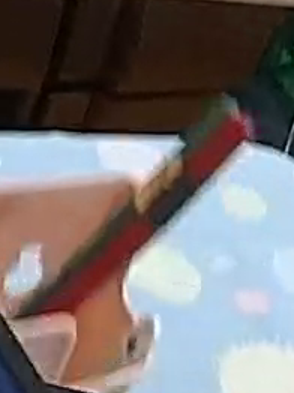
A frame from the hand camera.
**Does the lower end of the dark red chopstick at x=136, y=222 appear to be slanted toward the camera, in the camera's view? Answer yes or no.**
No.

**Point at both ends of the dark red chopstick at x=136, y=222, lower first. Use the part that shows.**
x=26, y=328 and x=240, y=111

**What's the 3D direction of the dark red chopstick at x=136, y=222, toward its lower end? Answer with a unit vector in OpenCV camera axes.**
[-0.68, 0.67, 0.29]

